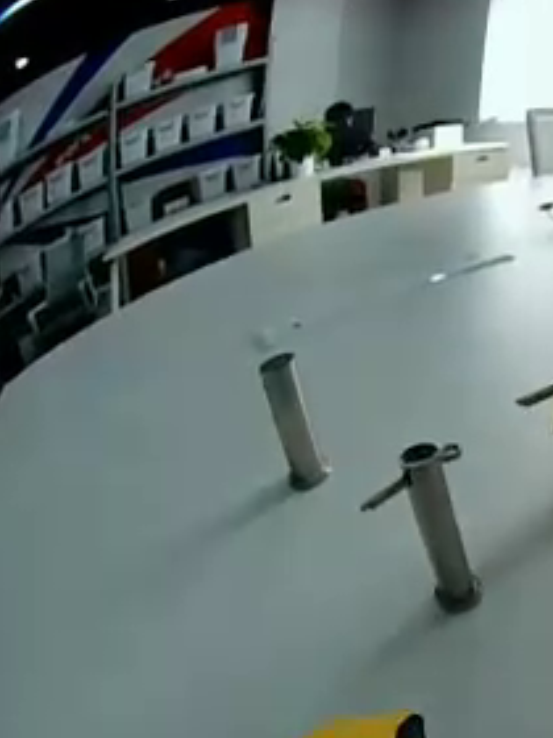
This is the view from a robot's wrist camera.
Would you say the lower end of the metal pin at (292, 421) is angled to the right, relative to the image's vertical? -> yes
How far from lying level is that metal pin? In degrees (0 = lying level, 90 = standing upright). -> 89 degrees
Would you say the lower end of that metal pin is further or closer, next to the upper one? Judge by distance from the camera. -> further
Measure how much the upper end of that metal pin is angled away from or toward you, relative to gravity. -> 1 degree away
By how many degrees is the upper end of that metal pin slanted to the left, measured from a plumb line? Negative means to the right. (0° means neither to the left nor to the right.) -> 1
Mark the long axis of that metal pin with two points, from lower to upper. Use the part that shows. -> (314, 486) and (273, 356)
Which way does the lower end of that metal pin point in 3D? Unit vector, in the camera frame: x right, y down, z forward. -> x=0.30, y=0.90, z=0.32
